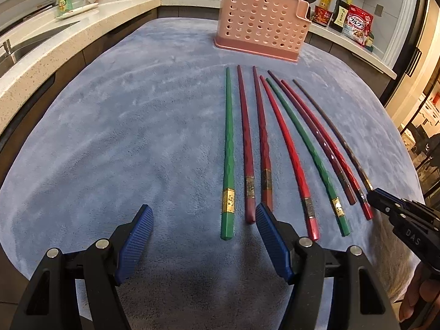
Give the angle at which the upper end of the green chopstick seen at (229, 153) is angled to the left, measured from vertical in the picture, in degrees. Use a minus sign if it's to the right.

0

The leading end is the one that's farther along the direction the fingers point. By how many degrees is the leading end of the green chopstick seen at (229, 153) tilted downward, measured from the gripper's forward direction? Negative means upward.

-38

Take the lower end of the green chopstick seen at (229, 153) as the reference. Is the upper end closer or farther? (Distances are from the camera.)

farther

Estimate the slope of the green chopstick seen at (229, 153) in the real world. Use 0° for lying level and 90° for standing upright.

1°

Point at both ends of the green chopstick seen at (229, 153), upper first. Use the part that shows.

(227, 67) and (226, 240)

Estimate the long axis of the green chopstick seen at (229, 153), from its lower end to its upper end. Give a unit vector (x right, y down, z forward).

x=0.04, y=-0.83, z=0.56

